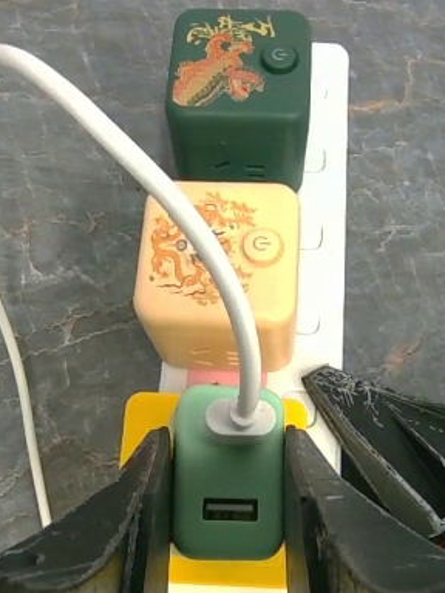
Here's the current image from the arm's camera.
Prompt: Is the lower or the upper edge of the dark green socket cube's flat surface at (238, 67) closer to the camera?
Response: The lower edge.

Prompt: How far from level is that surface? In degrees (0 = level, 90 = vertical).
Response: 29 degrees.

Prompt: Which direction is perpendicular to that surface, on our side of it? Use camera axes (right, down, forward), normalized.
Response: (-0.01, -0.36, -0.93)

